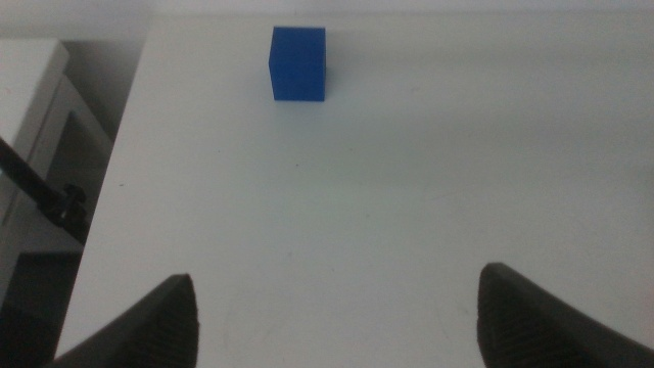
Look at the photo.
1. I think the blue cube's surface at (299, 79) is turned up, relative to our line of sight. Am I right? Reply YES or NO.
NO
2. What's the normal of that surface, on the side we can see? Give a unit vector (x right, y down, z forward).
[-0.05, 0.87, -0.49]
